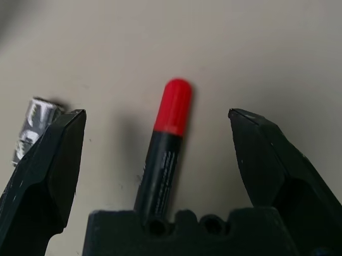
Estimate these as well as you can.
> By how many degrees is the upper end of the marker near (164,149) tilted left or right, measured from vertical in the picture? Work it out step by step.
Ends: upper (180,78); lower (147,225)
Result: 12° right
